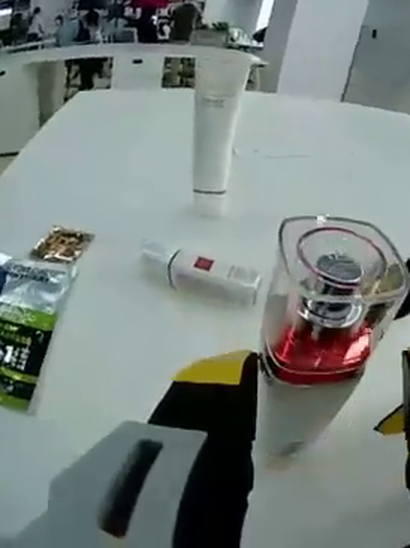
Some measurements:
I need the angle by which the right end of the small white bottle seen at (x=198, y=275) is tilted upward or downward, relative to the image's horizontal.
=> 18° downward
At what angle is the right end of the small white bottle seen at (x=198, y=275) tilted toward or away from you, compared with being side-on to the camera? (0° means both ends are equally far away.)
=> 17° toward me
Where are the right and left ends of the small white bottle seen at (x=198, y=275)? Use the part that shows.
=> (x=258, y=292) and (x=140, y=255)
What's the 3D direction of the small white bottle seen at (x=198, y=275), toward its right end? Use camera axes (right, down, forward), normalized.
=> x=0.93, y=0.27, z=-0.26
